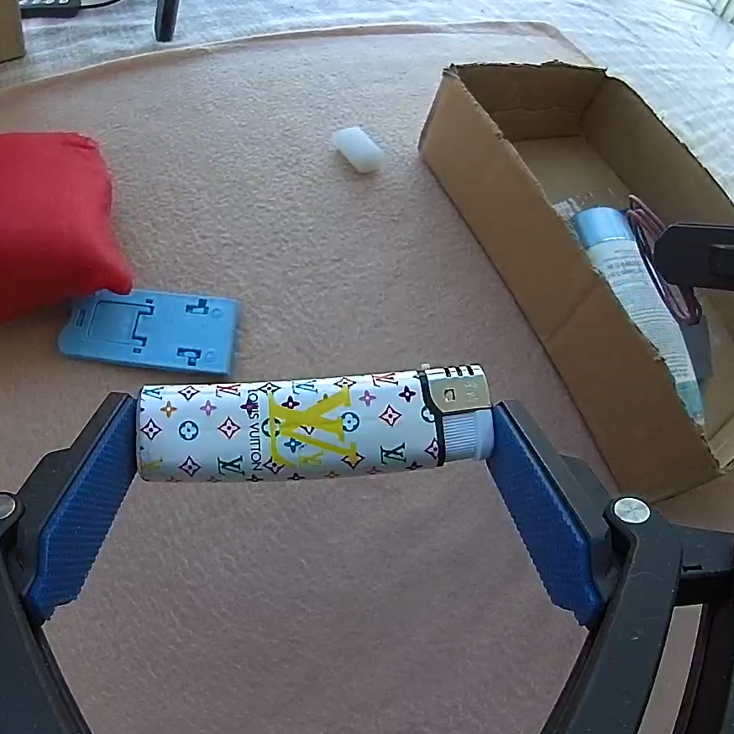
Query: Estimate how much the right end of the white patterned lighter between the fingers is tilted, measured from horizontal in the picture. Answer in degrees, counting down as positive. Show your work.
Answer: Ends: right (x=491, y=409); left (x=134, y=437)
Result: -4
